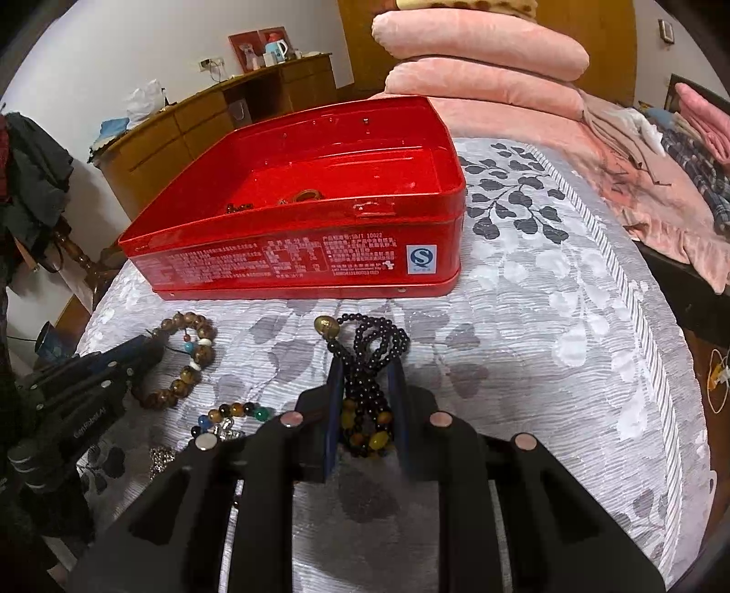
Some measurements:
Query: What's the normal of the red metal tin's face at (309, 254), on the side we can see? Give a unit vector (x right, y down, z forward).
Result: (-0.10, 0.77, -0.62)
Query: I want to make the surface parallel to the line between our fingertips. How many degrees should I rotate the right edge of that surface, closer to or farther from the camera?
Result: Turn it farther from the camera by 6°
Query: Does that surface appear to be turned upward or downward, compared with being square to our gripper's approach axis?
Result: Down
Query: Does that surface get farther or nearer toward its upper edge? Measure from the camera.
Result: Nearer
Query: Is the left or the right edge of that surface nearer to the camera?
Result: Right
